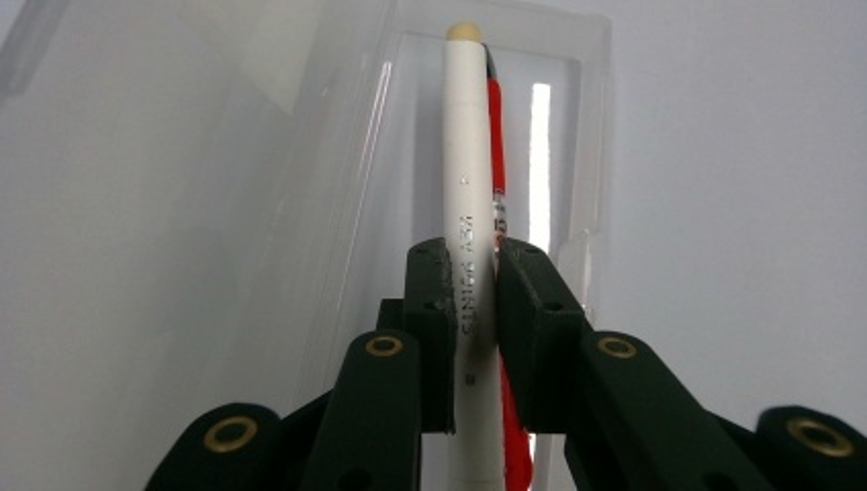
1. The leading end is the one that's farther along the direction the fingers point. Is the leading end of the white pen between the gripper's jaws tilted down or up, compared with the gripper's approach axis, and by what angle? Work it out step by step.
Ends: upper (x=460, y=23); lower (x=484, y=490)
Axis, lower to upper (right, down, forward): x=-0.03, y=-0.97, z=0.22
Fingers: x=0.00, y=-0.30, z=0.95
Result: up by 60 deg
